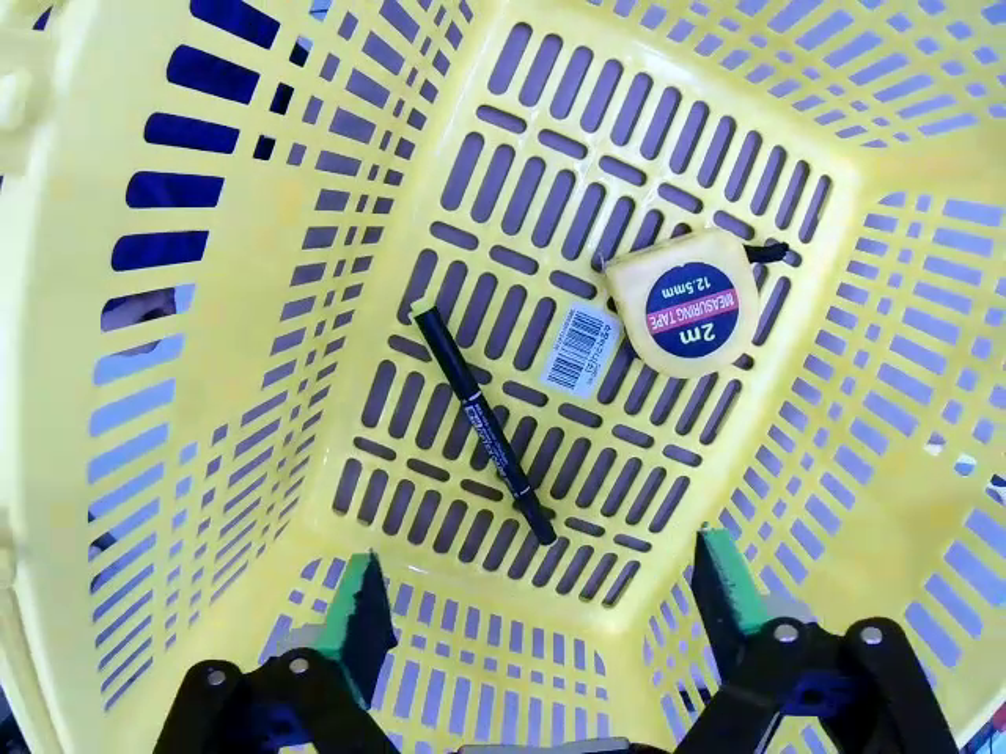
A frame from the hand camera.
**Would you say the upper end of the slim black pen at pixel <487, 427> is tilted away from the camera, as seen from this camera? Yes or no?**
No

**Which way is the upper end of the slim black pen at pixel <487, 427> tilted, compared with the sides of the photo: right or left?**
Left

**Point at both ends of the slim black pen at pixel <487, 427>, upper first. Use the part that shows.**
<425, 311> and <550, 544>

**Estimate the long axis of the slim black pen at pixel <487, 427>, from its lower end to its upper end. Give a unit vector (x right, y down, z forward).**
(-0.44, -0.86, -0.25)

